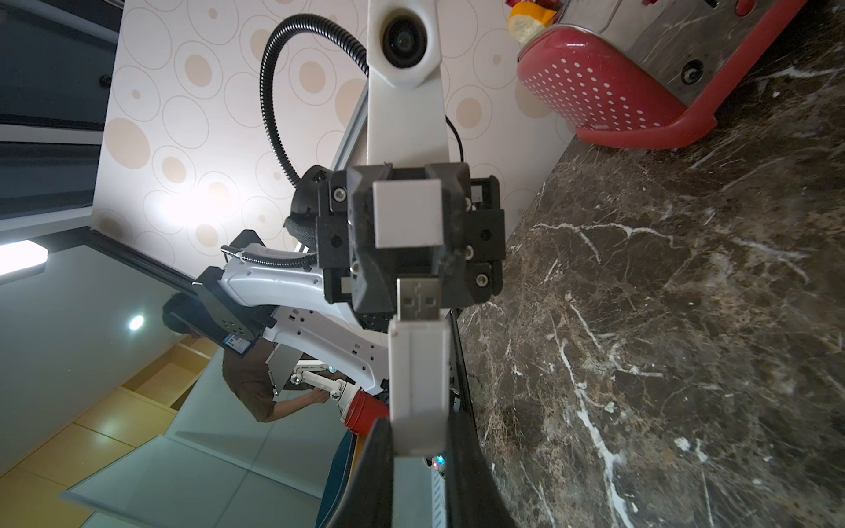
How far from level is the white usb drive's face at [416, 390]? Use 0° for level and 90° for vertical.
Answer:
85 deg.
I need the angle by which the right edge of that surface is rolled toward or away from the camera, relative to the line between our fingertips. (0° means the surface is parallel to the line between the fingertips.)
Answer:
0 deg.
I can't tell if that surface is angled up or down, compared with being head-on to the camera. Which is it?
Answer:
Down.
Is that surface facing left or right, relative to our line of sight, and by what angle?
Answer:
1 deg left.
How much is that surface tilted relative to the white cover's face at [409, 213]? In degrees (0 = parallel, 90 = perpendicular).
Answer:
5 deg.
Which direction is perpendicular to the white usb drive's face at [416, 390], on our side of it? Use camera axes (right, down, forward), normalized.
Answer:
x=0.00, y=0.16, z=-0.99
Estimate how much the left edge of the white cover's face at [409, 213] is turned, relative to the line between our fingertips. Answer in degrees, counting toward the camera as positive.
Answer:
2
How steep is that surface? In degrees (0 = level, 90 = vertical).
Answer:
85 deg.
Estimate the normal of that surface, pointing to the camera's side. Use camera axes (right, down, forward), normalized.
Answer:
x=0.03, y=0.08, z=-1.00
